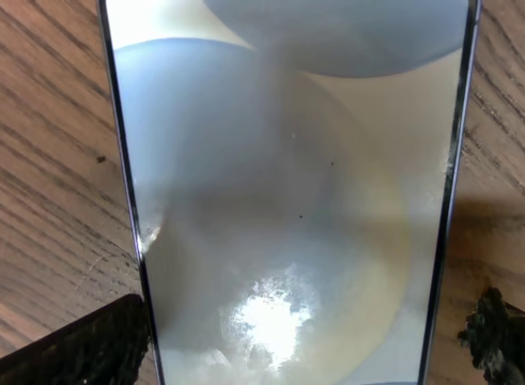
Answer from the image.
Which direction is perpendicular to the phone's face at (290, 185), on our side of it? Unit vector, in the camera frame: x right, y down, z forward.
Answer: x=-0.16, y=0.29, z=-0.94
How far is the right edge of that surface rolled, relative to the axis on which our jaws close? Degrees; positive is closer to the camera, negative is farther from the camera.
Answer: 1
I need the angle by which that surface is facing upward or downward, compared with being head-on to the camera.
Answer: downward by 16 degrees
